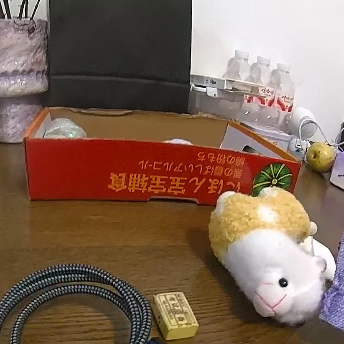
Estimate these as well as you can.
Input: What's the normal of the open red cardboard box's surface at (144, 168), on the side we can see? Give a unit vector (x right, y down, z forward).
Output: x=0.24, y=0.39, z=-0.89
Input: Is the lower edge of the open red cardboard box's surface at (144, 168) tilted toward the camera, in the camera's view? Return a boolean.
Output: False
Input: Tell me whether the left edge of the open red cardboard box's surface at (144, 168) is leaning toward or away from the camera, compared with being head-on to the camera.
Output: Toward the camera.
